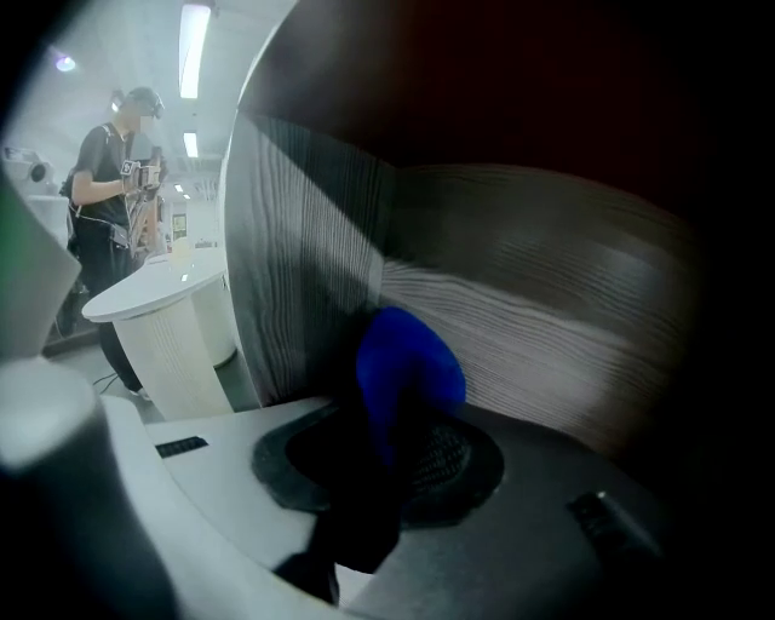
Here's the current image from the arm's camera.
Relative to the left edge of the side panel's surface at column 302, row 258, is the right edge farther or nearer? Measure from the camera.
Farther.
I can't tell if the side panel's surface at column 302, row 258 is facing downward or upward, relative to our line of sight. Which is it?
Downward.
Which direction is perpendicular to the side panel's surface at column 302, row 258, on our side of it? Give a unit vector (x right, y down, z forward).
x=0.75, y=0.37, z=-0.55
